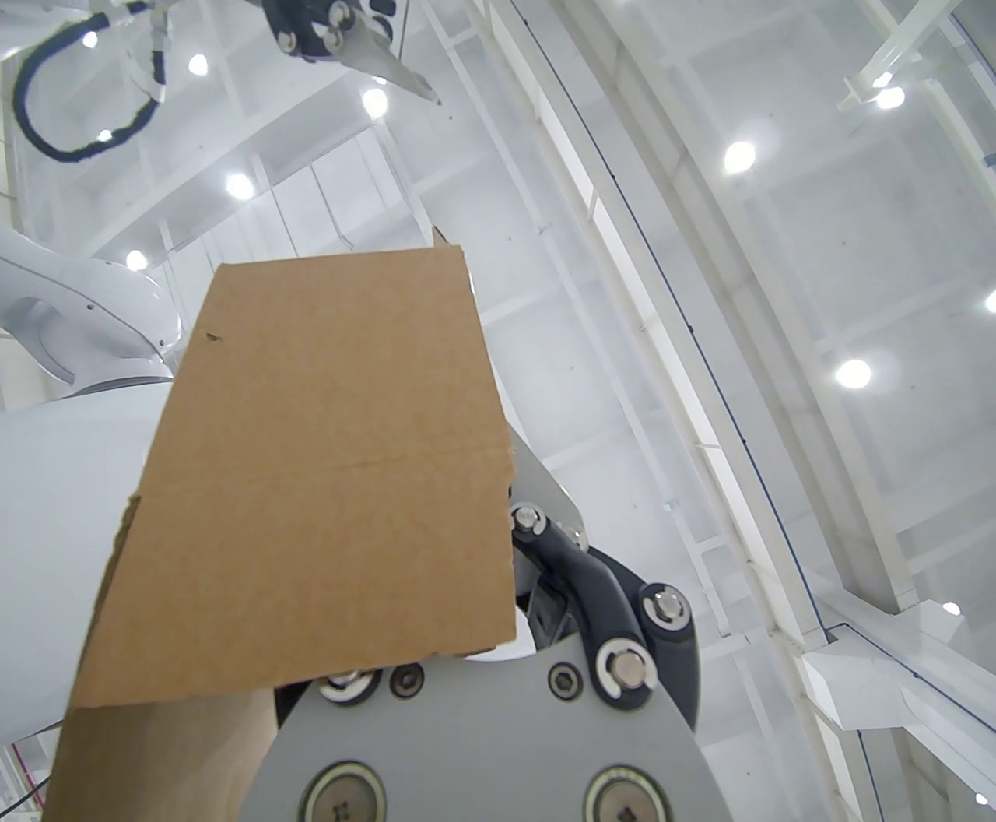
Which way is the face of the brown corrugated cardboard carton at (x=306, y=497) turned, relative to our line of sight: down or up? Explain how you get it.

Normal (right, down, forward): x=0.10, y=-0.53, z=-0.84
Result: up

